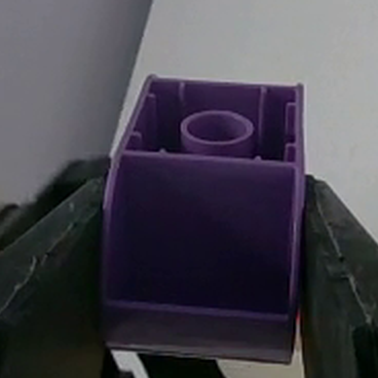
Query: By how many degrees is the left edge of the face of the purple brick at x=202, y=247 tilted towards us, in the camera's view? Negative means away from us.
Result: -5
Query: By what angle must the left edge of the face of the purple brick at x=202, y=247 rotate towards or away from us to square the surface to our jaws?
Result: turn it towards us by 2°
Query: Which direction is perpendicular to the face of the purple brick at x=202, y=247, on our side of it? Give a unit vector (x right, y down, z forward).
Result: [-0.11, -0.09, -0.99]
